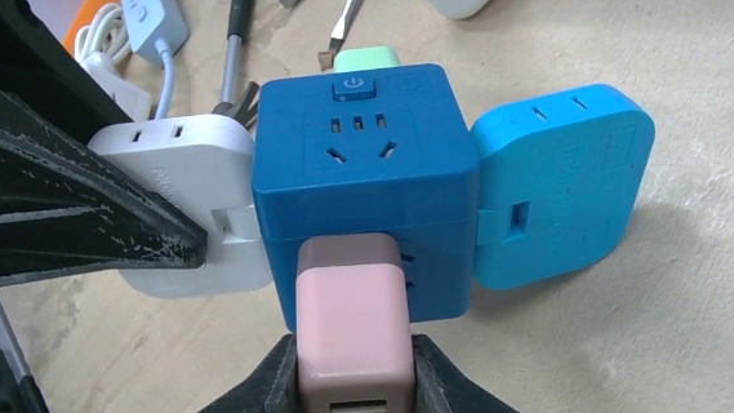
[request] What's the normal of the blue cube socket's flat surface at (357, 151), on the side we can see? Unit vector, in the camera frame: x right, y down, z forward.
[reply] x=-0.09, y=-0.75, z=-0.66
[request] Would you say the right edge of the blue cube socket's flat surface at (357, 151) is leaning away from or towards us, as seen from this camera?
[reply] Towards us.
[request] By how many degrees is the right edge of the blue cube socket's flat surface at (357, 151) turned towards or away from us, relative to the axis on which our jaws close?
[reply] Towards us by 5 degrees.
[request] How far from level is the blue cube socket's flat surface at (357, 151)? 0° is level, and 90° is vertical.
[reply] 36 degrees.
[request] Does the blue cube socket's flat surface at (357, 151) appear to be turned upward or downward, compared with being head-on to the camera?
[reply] Upward.
